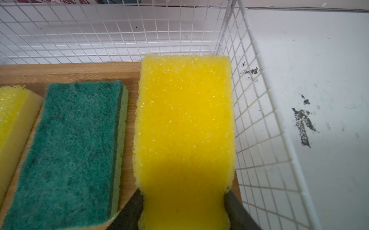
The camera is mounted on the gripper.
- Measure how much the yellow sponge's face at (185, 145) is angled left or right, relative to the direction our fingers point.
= Left by 1°
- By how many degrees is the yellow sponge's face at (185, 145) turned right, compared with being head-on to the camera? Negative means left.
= 1
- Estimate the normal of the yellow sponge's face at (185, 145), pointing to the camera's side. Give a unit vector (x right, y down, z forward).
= [0.00, -0.20, -0.98]
